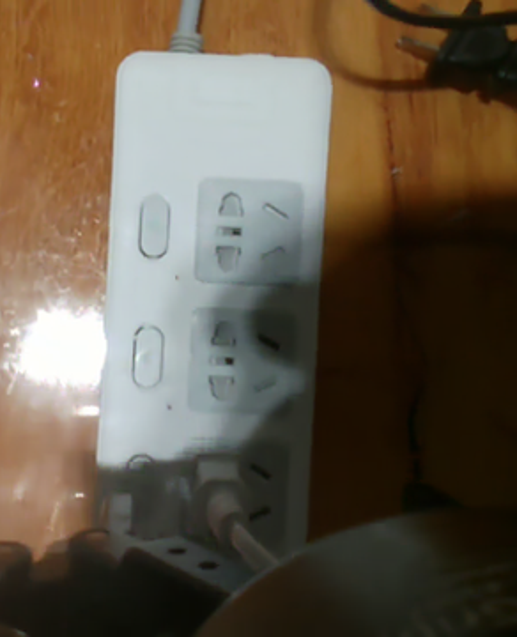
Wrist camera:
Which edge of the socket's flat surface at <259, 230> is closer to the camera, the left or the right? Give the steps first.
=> Normal (right, down, forward): [0.15, 0.02, -0.99]
Result: the left edge
